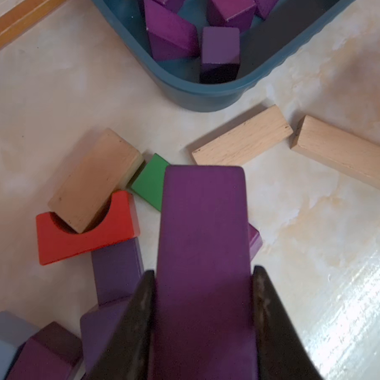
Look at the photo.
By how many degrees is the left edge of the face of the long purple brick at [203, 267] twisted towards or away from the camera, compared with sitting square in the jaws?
1 degree away from the camera.

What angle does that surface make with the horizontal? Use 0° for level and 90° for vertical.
8 degrees.

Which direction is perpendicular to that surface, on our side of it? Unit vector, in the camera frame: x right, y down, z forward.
[-0.04, -0.24, -0.97]

